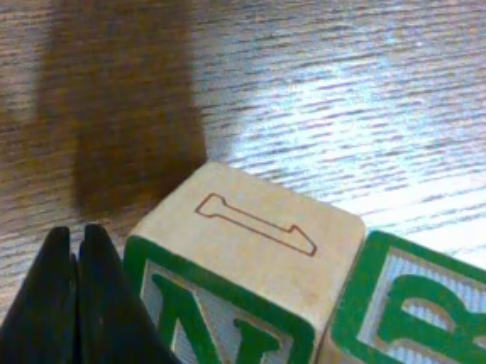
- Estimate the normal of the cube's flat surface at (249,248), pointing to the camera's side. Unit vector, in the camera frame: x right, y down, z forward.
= (0.17, -0.79, -0.59)
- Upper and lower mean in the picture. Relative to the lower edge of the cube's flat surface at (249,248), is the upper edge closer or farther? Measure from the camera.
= Farther.
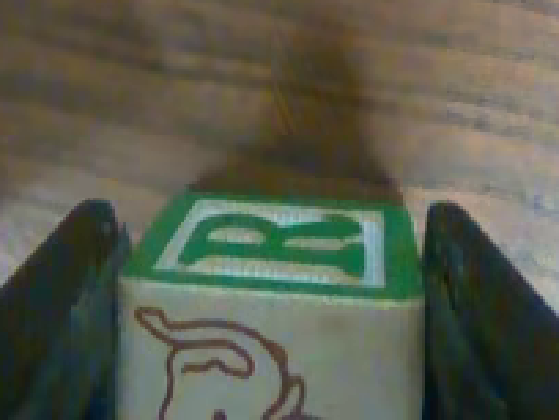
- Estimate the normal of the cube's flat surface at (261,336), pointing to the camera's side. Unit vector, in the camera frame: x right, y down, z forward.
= (-0.05, 0.29, -0.96)
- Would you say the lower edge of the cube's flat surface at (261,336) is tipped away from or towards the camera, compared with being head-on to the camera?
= Away from the camera.
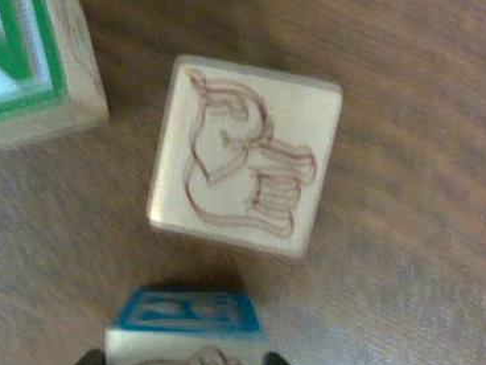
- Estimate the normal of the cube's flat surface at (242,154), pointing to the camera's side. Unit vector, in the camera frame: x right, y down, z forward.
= (0.06, 0.01, -1.00)
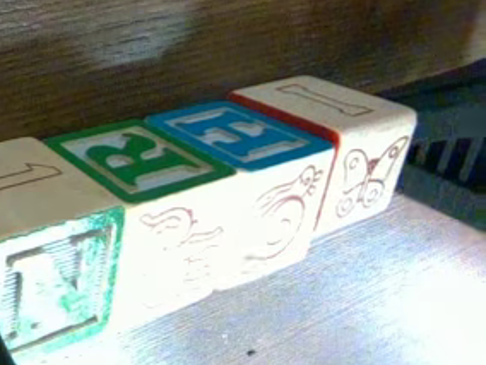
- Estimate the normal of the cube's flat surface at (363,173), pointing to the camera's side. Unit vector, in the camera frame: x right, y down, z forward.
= (0.75, 0.43, -0.50)
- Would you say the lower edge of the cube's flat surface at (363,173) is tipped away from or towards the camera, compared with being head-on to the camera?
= Away from the camera.
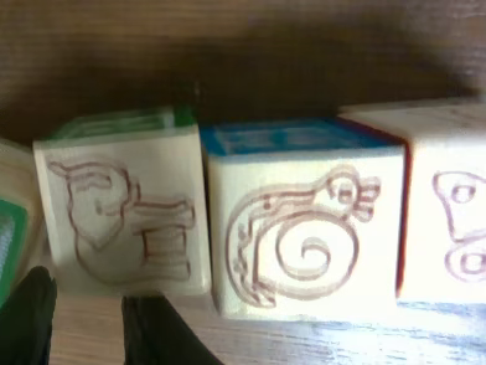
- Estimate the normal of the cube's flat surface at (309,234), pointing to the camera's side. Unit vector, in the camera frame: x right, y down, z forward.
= (0.25, 0.30, -0.92)
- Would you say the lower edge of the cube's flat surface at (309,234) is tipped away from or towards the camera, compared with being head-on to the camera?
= Away from the camera.
